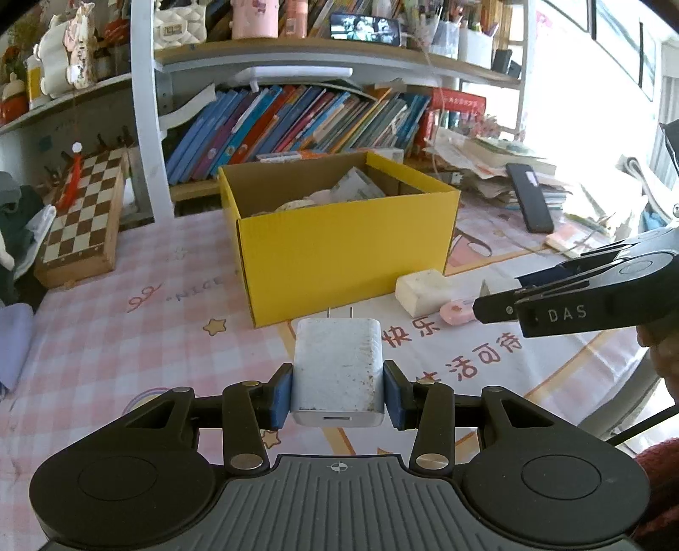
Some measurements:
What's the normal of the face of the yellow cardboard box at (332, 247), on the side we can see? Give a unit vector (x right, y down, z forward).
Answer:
(0.41, 0.52, -0.75)
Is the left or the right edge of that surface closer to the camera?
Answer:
the left edge
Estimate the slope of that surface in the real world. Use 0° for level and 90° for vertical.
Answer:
90°
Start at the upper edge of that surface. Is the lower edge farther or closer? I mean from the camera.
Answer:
farther
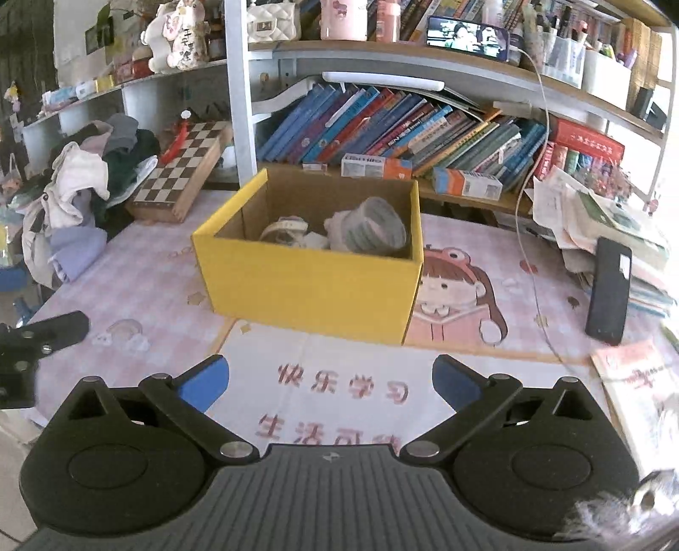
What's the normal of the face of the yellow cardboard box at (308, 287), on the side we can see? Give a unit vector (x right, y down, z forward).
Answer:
(-0.19, 0.62, -0.76)
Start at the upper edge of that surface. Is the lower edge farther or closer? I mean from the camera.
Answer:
farther
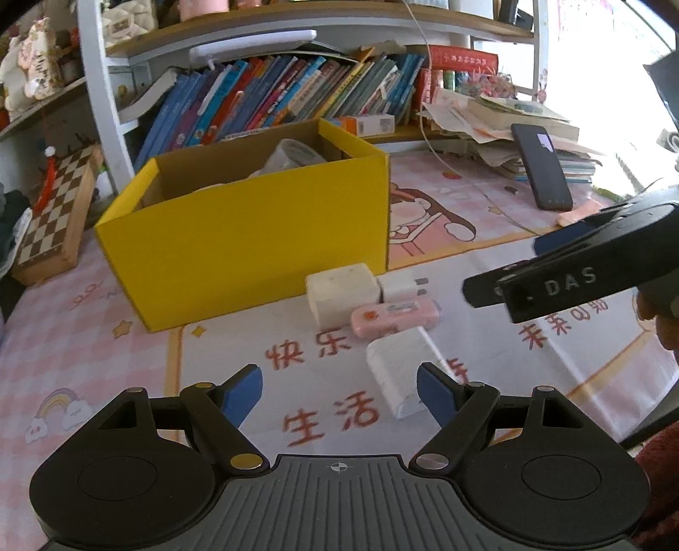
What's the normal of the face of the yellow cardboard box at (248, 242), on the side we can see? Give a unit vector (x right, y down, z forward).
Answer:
(0.30, 0.58, -0.76)
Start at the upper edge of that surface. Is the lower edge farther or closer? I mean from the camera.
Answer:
farther
